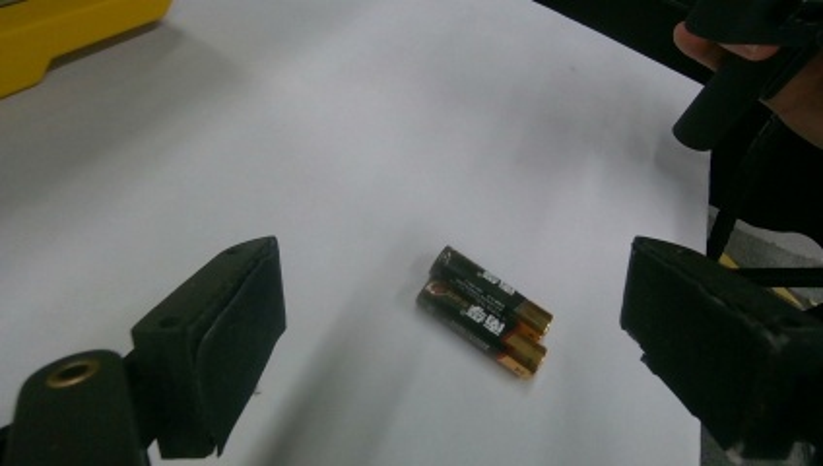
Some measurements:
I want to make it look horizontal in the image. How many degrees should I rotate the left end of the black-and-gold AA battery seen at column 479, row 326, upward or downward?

Turn it down by 34°

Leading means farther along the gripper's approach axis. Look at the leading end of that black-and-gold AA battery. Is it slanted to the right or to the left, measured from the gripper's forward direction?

Left

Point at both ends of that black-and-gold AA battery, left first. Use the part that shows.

column 423, row 288 and column 539, row 366

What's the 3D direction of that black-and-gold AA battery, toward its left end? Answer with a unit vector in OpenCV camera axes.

x=-0.83, y=-0.54, z=0.11

